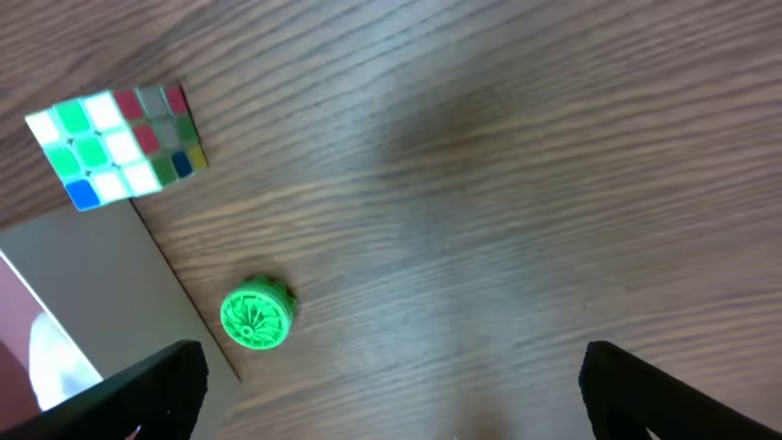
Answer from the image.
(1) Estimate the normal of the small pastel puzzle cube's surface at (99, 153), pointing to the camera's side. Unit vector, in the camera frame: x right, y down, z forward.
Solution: x=-0.09, y=0.37, z=-0.92
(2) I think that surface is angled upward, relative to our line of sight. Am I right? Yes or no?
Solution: no
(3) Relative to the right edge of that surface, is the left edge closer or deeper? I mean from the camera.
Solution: deeper
